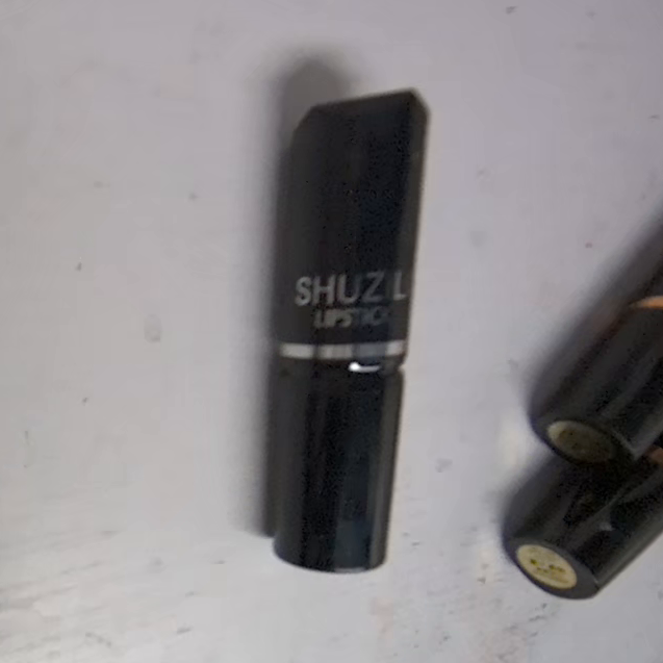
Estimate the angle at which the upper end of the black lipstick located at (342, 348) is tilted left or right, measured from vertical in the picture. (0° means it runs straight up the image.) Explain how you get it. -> Ends: upper (359, 97); lower (326, 570)
Result: Right by 4 degrees.
